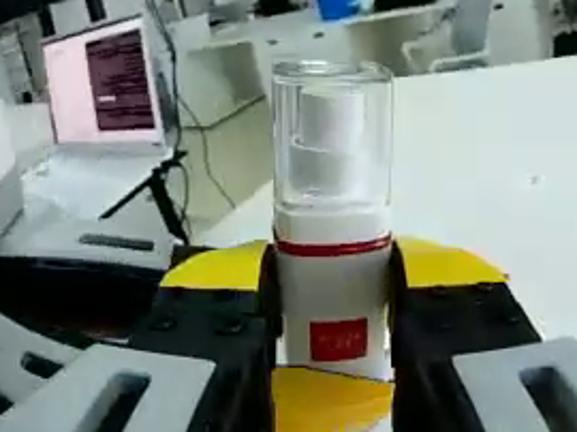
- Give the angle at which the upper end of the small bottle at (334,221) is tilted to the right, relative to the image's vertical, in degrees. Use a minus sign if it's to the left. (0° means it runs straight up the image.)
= 0
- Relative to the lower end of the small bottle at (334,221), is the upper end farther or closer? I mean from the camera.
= closer
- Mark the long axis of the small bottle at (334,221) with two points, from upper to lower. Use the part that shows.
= (333,60) and (335,378)
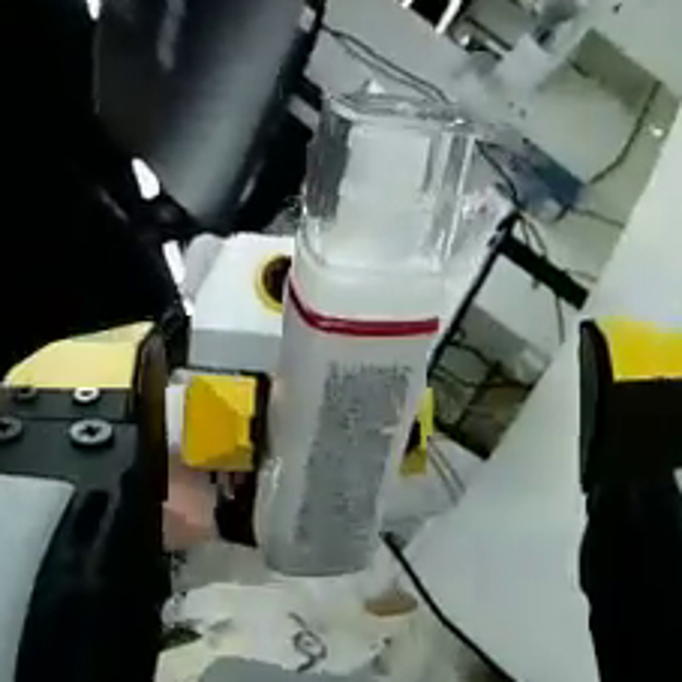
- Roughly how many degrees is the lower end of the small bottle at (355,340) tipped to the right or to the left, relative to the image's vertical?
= 12 degrees to the left
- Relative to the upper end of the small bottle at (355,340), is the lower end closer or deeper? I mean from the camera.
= deeper
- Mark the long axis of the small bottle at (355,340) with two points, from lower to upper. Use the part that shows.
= (303,577) and (403,97)
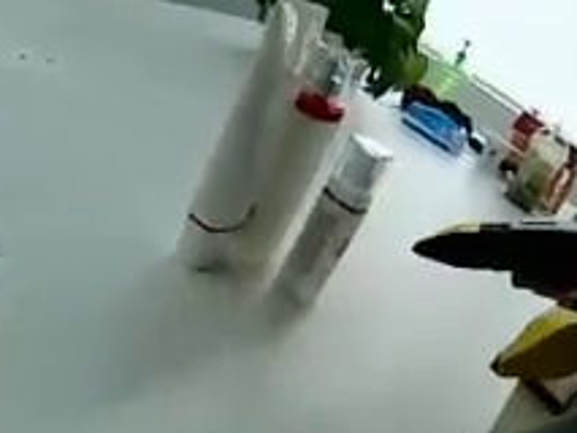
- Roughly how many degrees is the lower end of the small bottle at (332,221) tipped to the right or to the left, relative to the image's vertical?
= 28 degrees to the left
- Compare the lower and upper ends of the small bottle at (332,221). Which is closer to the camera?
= the upper end
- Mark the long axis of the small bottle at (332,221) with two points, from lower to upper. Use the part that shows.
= (288,301) and (374,140)
